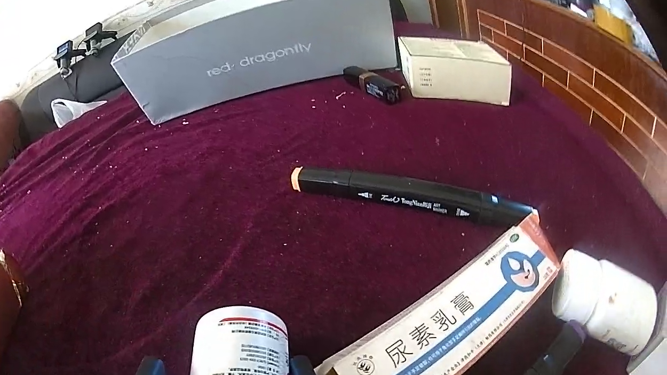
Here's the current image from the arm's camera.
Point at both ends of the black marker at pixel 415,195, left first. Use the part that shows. 290,178 and 534,223
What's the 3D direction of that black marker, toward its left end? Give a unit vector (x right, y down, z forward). (-0.95, -0.10, 0.31)
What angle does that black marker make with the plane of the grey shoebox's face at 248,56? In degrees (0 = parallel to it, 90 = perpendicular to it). 26°
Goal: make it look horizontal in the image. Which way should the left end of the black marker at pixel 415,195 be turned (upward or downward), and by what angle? turn it downward by 10°
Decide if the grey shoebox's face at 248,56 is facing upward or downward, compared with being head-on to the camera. downward
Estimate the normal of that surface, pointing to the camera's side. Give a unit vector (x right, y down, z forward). (0.17, 0.72, -0.67)
